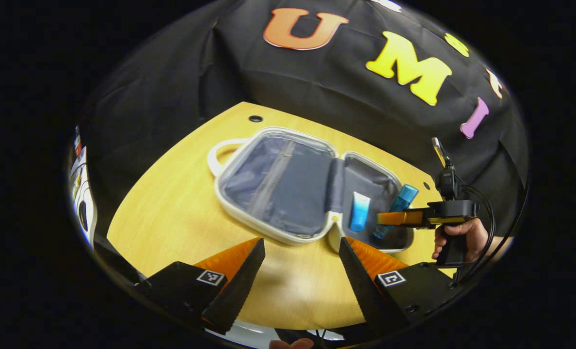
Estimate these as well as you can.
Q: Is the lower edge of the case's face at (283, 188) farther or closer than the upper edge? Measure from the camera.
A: Closer
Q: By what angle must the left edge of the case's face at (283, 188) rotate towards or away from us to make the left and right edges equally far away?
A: Turn it away from us by 19 deg
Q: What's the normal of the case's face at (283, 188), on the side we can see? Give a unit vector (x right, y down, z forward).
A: (0.30, -0.62, -0.73)
